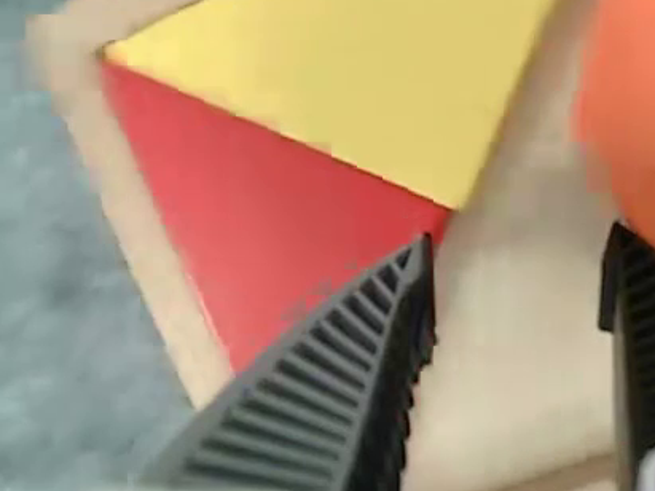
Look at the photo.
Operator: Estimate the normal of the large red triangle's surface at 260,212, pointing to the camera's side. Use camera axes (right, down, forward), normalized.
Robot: (-0.35, 0.26, -0.90)
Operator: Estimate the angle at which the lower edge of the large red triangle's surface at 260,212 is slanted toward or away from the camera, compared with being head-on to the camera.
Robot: 14° away from the camera
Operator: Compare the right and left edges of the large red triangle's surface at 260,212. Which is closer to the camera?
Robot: The right edge
